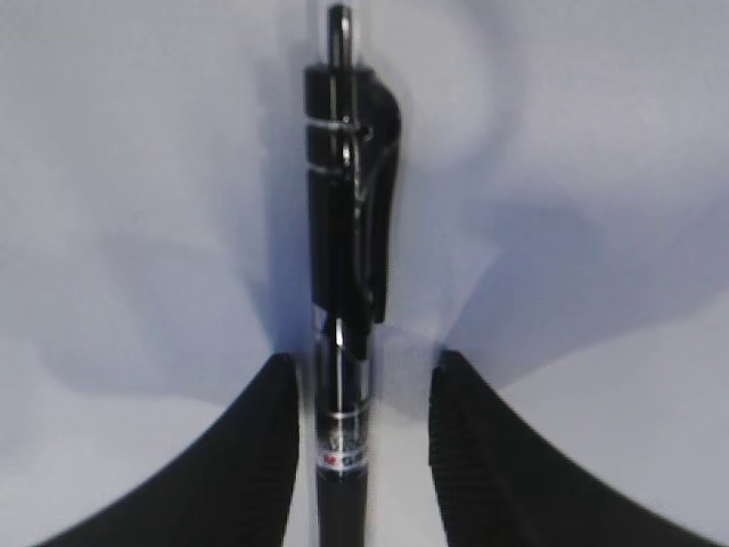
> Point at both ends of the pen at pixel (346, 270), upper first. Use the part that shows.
(351, 4) and (340, 546)
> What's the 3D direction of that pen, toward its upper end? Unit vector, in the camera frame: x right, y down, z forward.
x=0.03, y=-0.91, z=-0.42
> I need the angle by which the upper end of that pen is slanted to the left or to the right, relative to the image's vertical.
To the right by 1°.
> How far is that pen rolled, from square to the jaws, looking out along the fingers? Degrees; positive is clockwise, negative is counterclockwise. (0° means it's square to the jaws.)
2
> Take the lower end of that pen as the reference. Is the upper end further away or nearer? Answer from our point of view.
Nearer.
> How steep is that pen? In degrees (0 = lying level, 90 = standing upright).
3°.
